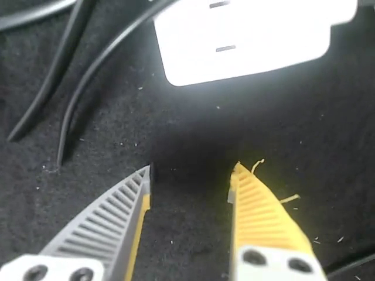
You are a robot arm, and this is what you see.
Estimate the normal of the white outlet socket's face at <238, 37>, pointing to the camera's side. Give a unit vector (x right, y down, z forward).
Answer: (-0.03, 0.43, -0.90)
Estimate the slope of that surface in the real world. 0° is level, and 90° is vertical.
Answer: 5 degrees
